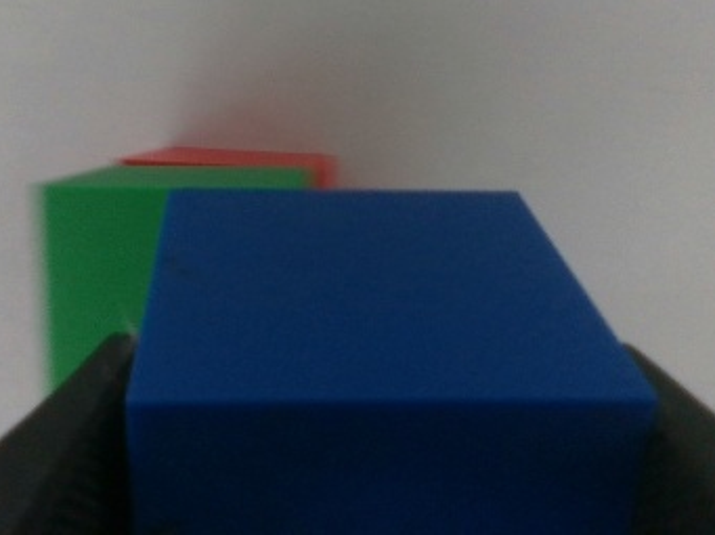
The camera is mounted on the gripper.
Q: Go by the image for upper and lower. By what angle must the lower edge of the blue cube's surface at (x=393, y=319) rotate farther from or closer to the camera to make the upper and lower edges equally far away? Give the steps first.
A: Normal (right, down, forward): [0.11, -0.92, -0.38]
Result: turn it farther from the camera by 64 degrees
